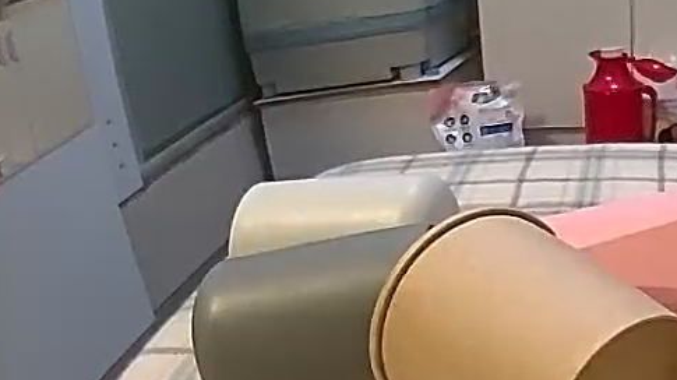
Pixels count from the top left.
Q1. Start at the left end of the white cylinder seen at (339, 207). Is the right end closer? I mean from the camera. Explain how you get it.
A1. Ends: right (455, 190); left (224, 228)
Axis, left to right (right, down, forward): (0.94, -0.13, -0.32)
Result: yes

